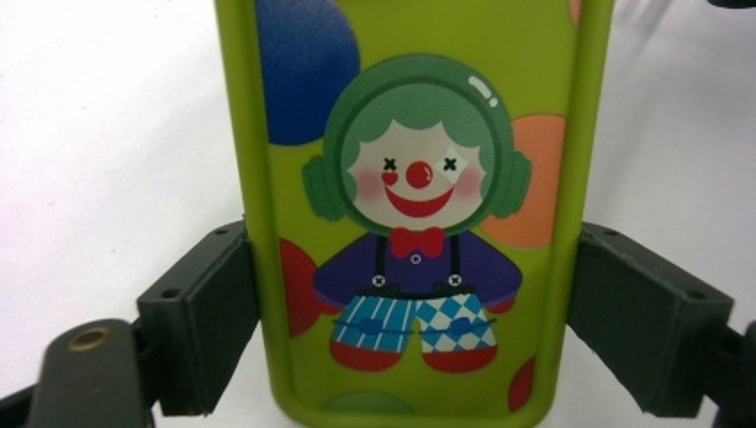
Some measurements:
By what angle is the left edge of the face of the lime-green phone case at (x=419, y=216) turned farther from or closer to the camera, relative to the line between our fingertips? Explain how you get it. Normal (right, down, forward): (-0.01, 0.27, -0.96)
Line between the fingertips: (1.00, 0.01, 0.00)
Result: 1° farther
